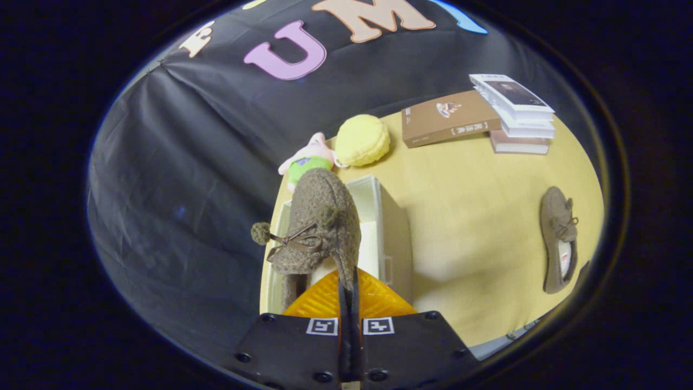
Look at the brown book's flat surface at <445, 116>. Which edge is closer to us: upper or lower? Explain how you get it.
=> Normal (right, down, forward): [-0.66, -0.43, -0.62]
Result: lower
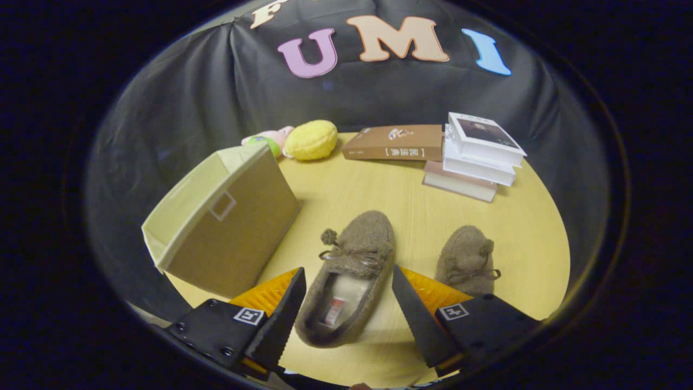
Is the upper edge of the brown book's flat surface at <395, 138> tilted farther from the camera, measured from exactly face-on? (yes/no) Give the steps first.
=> Normal (right, down, forward): [-0.32, -0.73, -0.61]
Result: yes
